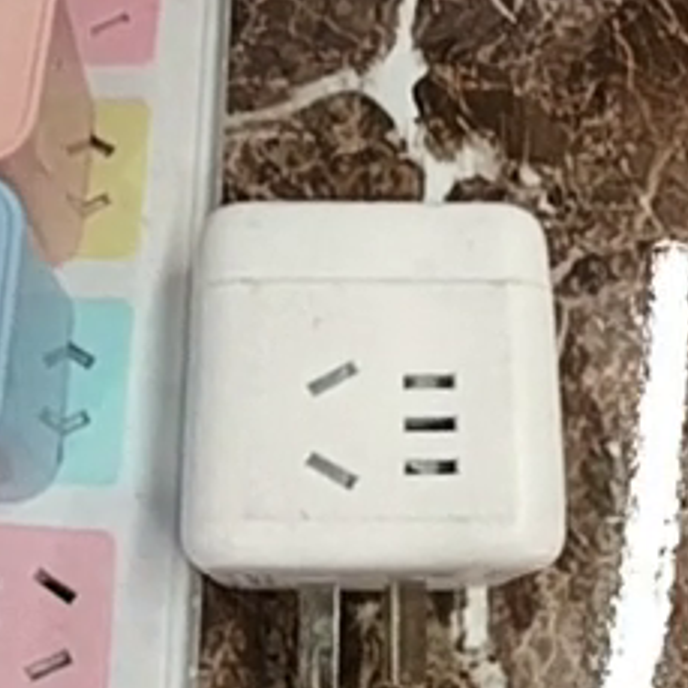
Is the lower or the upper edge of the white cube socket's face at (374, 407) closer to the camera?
Lower.
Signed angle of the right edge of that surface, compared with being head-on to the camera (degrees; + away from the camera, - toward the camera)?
4
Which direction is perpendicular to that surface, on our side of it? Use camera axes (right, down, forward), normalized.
[0.04, -0.28, -0.96]
